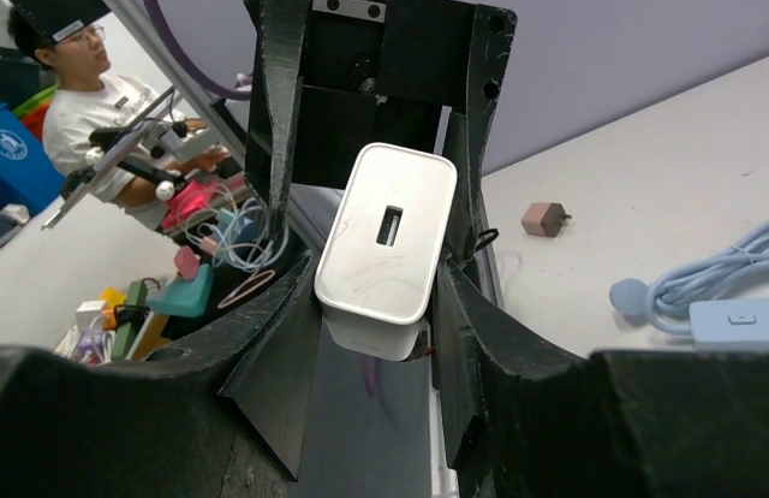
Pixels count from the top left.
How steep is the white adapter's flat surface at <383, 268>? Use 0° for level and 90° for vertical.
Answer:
47 degrees
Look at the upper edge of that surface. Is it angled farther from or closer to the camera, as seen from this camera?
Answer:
farther from the camera
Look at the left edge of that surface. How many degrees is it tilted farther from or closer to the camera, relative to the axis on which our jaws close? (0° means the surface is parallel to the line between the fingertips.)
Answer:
closer to the camera by 5 degrees
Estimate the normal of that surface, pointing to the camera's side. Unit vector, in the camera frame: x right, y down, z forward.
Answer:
x=0.05, y=-0.28, z=-0.96
